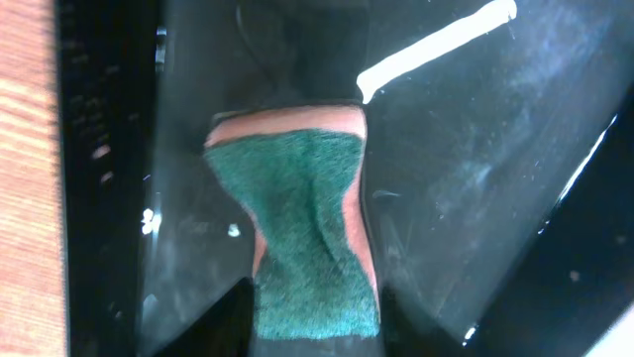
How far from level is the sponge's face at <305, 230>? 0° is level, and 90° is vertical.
2 degrees
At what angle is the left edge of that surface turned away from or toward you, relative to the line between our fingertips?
4 degrees away from me
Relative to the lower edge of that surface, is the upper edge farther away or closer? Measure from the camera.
closer
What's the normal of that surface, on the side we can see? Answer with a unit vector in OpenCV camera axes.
[-0.07, 0.37, -0.93]
